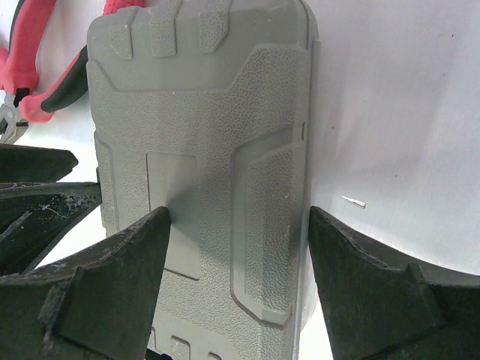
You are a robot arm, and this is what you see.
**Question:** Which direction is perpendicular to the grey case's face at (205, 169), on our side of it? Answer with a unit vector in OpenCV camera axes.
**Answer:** [-0.42, 0.21, -0.88]

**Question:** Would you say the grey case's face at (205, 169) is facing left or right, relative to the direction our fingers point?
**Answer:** left

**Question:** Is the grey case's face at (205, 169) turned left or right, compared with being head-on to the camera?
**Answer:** left

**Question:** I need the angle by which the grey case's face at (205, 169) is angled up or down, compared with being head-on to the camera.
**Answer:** 12° down

